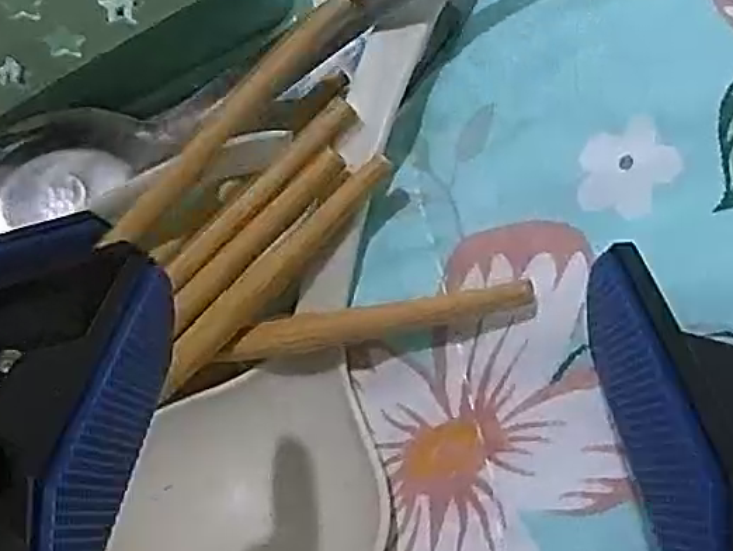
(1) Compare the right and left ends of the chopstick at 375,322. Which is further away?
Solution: The left end.
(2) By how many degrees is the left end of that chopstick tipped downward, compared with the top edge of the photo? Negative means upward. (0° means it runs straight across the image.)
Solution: 10
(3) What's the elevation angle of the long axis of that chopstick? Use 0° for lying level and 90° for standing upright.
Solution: 6°.
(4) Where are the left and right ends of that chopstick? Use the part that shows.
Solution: 216,347 and 533,291
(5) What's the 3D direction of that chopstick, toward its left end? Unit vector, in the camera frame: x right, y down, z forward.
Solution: (-0.93, 0.18, 0.32)
